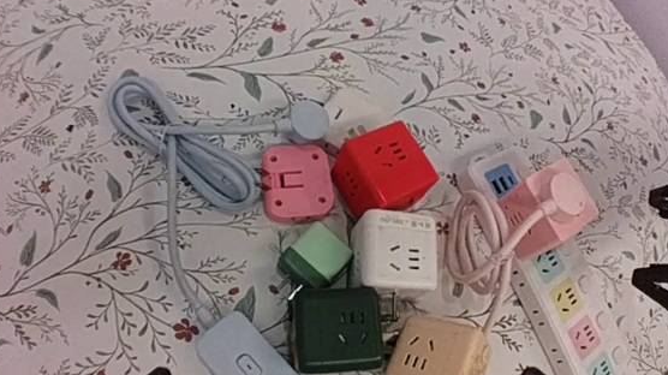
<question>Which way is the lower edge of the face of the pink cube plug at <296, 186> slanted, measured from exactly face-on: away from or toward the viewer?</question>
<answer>Toward.</answer>
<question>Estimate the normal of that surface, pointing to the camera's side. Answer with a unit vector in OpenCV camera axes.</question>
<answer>[0.18, -0.40, -0.90]</answer>
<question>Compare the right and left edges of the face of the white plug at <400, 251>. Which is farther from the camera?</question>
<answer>The right edge.</answer>
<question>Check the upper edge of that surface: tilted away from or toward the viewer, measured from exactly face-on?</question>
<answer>Away.</answer>
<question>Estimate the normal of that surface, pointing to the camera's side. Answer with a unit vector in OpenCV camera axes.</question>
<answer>[0.20, -0.38, -0.90]</answer>
